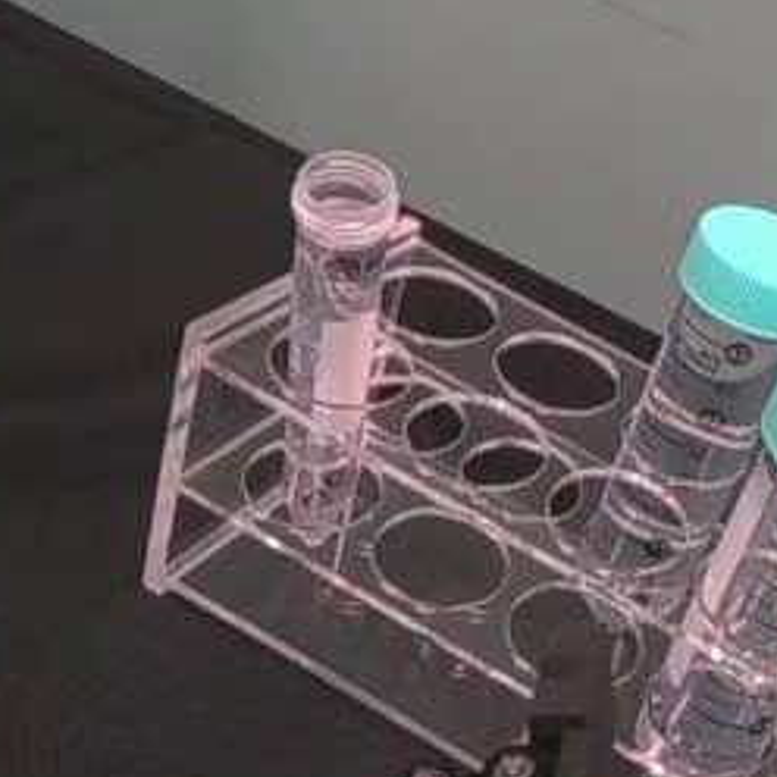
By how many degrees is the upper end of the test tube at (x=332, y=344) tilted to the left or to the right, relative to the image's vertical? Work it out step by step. Ends: upper (x=353, y=152); lower (x=311, y=543)
Result: To the right by 6 degrees
